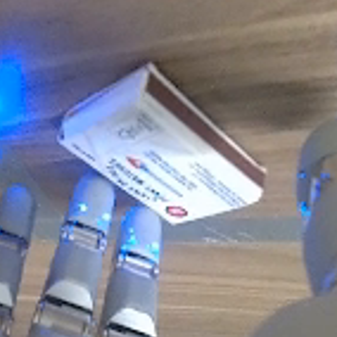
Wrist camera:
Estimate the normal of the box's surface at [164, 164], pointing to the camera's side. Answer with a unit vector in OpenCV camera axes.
(-0.09, 0.79, -0.60)
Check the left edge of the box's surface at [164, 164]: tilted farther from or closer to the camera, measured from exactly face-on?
Farther from the camera.
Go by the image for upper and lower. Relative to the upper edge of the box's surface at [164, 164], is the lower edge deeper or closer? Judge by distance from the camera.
Deeper.
